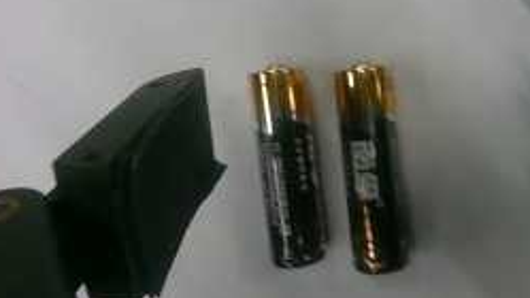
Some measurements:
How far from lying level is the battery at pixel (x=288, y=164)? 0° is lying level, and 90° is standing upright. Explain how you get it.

Ends: upper (x=274, y=66); lower (x=302, y=265)
Axis, lower to upper (right, down, forward): [-0.15, -0.99, -0.08]
Up: [-0.36, 0.12, -0.92]
Result: 0°

